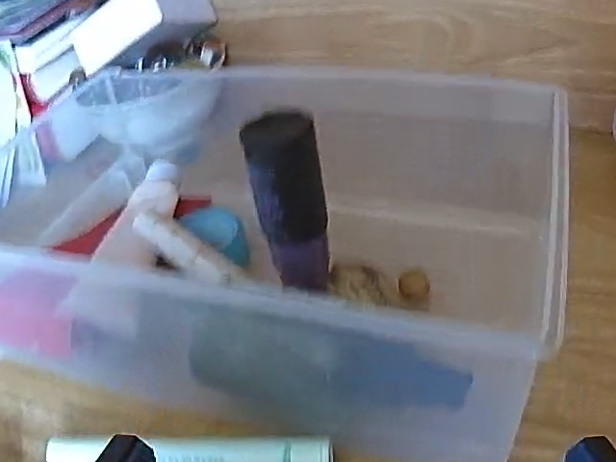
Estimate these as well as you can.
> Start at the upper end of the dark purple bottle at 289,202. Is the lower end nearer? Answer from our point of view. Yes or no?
no
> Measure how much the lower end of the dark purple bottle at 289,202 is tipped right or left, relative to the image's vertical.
right by 12 deg
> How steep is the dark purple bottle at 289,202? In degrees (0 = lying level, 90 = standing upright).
89 deg
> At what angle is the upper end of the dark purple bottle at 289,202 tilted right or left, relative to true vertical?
left by 1 deg
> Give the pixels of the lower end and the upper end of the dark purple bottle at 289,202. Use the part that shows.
309,294 and 271,111
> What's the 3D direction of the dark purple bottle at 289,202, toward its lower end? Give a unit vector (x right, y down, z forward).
x=0.16, y=0.80, z=0.58
